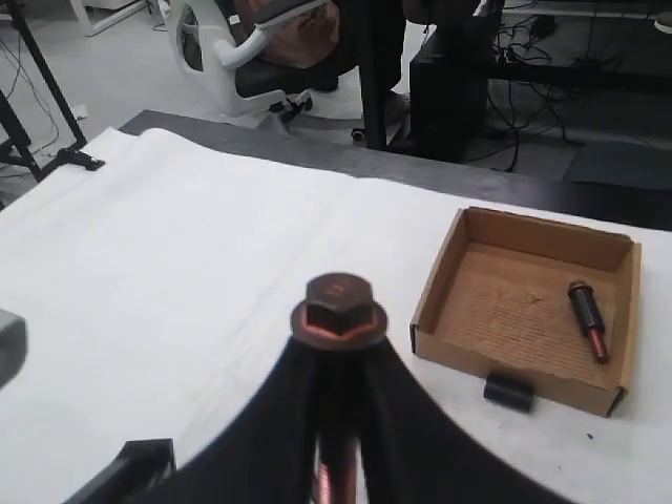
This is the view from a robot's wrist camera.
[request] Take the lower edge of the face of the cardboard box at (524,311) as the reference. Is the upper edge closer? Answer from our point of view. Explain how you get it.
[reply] Normal (right, down, forward): [-0.11, -0.71, -0.70]
Result: No
